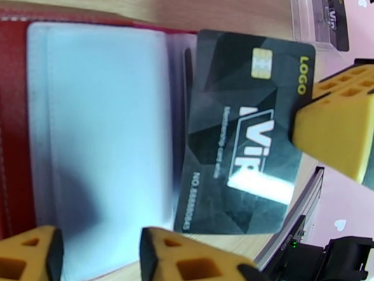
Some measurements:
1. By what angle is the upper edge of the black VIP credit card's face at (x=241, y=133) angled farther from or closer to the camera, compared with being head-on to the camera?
14 degrees closer.
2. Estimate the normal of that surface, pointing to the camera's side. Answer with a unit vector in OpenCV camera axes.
(0.01, 0.26, -0.96)
